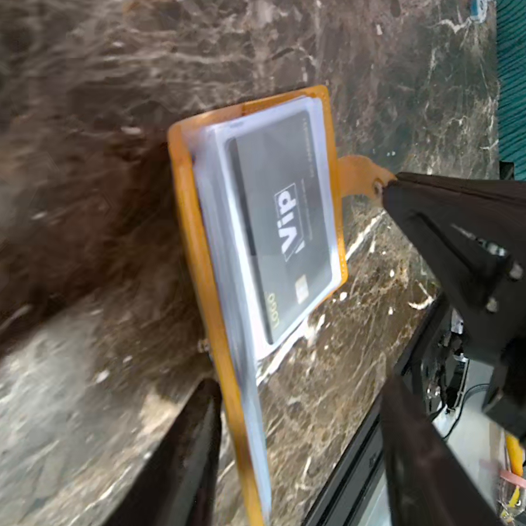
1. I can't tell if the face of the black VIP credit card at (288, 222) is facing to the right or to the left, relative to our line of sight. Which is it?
right
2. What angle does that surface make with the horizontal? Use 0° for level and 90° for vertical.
1°
